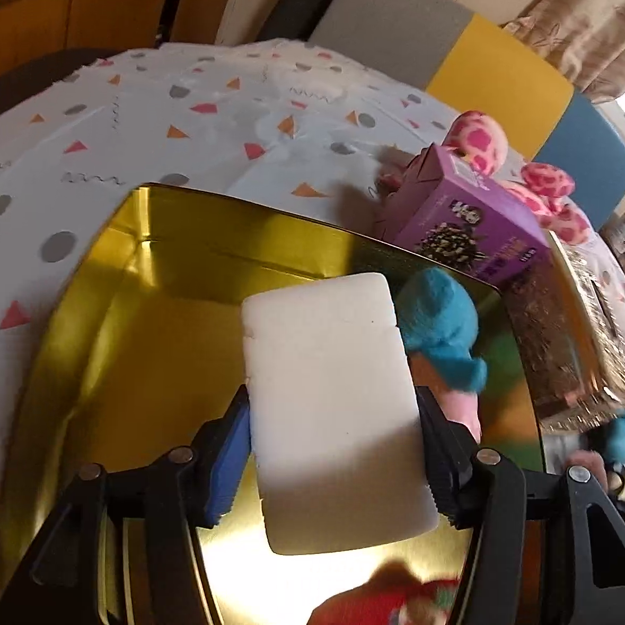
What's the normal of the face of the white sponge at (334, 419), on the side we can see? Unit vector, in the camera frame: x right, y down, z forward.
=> (-0.14, -0.42, -0.90)
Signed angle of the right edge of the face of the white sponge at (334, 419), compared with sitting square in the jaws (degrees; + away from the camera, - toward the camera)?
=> -6
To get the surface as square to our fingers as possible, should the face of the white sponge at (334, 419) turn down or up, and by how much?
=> turn it down by 41 degrees
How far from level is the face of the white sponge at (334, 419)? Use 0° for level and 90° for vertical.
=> 26 degrees
